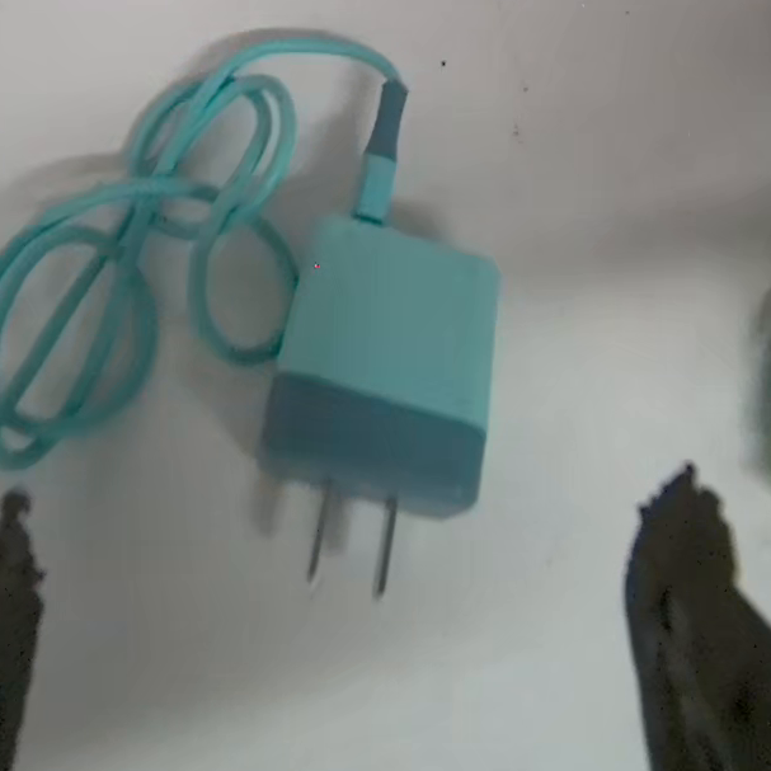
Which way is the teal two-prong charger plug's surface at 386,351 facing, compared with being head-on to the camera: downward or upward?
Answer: upward
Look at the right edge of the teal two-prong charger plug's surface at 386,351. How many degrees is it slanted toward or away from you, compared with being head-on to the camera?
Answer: 11 degrees away from me
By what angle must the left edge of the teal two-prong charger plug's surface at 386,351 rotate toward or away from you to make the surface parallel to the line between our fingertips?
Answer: turn it 7 degrees away from me
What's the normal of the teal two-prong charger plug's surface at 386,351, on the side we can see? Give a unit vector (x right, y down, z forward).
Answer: [0.19, -0.23, -0.95]
